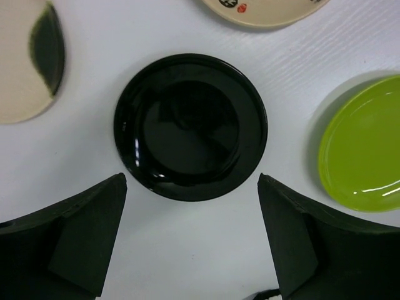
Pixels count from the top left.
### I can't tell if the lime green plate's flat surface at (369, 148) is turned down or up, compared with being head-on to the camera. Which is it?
down

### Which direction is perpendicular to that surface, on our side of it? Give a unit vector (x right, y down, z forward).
x=0.01, y=0.37, z=-0.93

